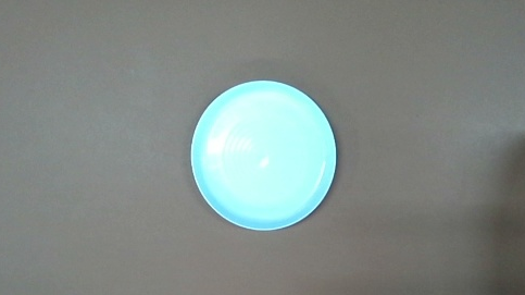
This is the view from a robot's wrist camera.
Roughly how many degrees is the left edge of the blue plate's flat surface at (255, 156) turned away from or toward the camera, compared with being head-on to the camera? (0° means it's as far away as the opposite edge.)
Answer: away from the camera by 5 degrees
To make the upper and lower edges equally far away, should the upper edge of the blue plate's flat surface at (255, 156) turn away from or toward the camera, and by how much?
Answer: turn it toward the camera by 2 degrees
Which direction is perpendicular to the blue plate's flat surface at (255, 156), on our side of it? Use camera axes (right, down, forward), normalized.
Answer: [-0.07, -0.05, -1.00]
